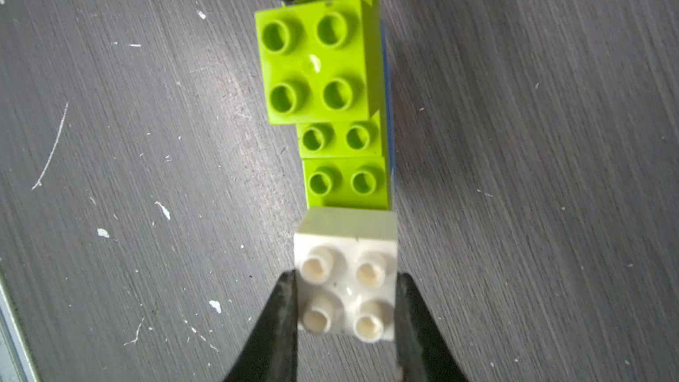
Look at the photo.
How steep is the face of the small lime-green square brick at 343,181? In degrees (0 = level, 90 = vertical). 6 degrees
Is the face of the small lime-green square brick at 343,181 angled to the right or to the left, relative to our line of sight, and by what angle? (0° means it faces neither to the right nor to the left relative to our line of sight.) left by 10 degrees
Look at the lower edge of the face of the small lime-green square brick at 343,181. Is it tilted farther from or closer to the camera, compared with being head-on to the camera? farther
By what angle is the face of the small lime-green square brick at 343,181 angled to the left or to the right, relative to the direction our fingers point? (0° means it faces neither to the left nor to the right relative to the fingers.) left by 6 degrees
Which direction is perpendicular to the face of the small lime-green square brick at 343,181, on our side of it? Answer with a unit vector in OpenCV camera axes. (-0.18, 0.37, -0.91)
